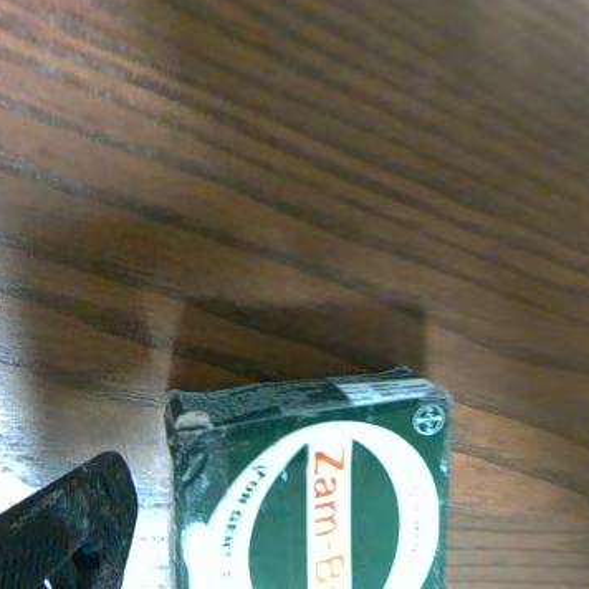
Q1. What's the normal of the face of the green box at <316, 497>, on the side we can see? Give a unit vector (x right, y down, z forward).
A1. [0.23, 0.10, -0.97]

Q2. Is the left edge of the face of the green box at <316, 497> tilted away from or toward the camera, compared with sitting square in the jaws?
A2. toward

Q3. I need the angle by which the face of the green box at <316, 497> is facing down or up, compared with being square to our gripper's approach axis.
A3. up by 19 deg

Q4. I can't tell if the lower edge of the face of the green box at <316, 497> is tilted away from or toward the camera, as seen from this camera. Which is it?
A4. away

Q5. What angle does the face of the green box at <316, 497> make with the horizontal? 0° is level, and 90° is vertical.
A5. 2 deg

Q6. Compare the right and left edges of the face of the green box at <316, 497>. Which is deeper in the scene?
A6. right

